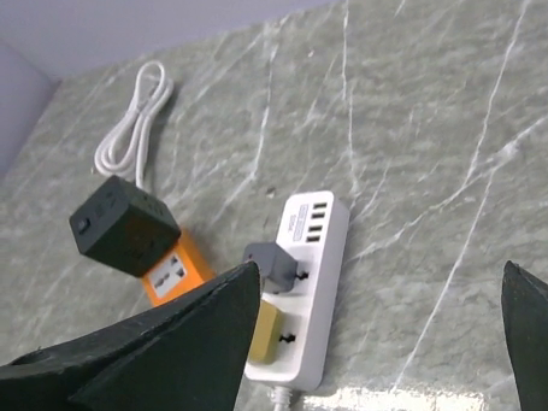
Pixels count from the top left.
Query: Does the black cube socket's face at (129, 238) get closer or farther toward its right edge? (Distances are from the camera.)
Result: farther
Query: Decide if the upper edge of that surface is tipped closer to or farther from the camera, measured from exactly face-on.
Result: closer
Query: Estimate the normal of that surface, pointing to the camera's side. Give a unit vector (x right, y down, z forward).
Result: x=0.44, y=0.50, z=-0.75
